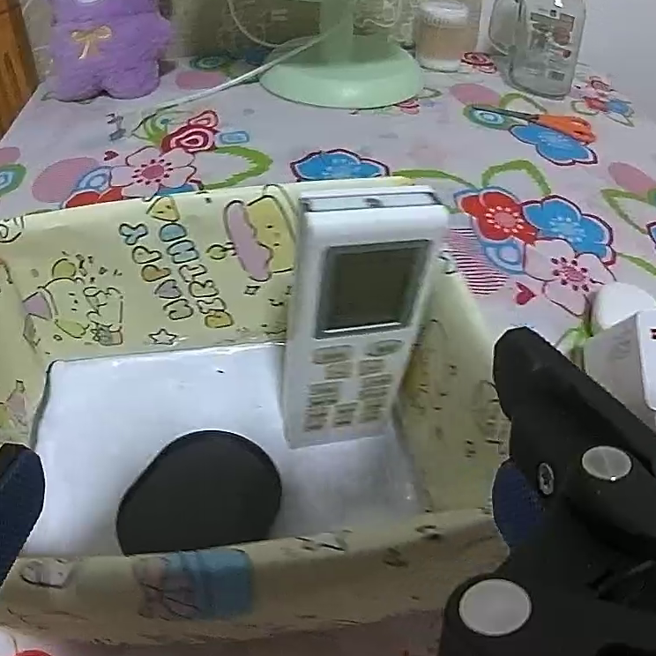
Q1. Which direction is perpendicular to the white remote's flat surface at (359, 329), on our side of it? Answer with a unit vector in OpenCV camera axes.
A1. (0.21, 0.71, -0.67)

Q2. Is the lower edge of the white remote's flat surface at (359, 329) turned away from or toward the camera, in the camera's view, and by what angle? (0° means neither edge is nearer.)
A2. away from the camera by 47 degrees

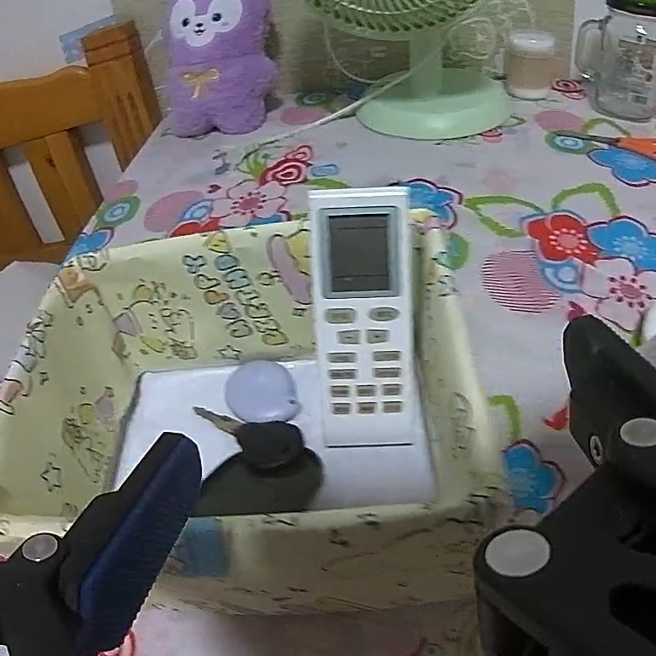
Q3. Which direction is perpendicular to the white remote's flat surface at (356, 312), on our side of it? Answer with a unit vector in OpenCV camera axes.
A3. (-0.12, 0.22, -0.97)

